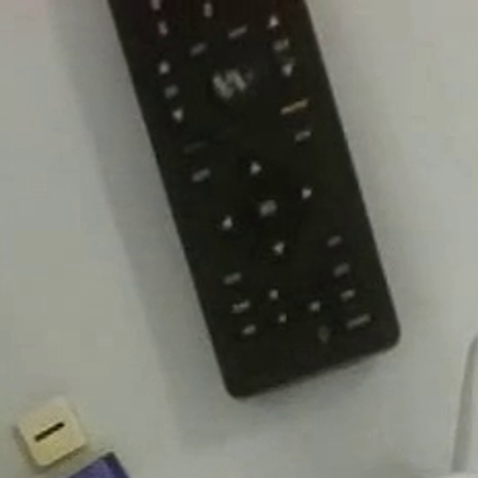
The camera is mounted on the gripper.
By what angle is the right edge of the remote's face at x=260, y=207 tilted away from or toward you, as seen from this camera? Toward by 6°.
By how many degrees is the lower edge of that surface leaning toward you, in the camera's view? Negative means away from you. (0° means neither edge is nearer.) 5
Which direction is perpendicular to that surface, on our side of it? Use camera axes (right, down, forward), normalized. x=-0.12, y=-0.06, z=-0.99
